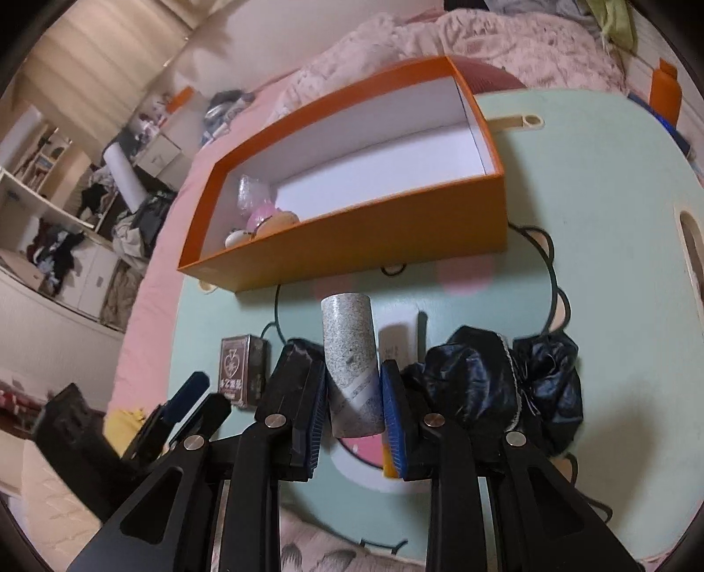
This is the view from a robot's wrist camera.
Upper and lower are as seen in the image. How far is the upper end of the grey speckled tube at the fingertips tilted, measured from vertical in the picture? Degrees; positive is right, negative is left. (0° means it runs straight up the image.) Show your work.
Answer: Ends: upper (343, 293); lower (360, 438)
Result: -7
